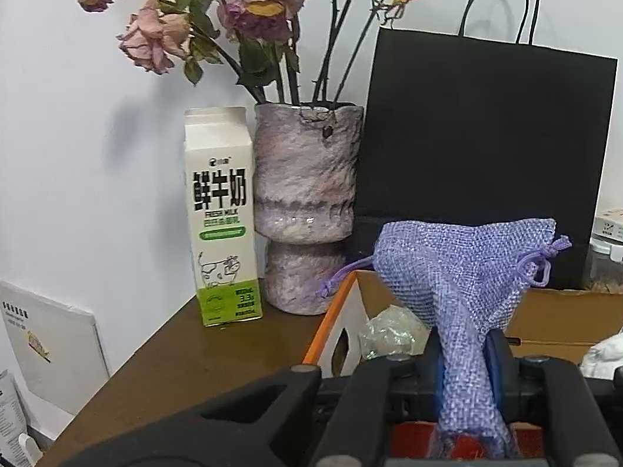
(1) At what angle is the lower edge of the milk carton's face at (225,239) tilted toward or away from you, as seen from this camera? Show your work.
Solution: Normal (right, down, forward): x=0.31, y=0.29, z=-0.91
Result: Away from me by 18°
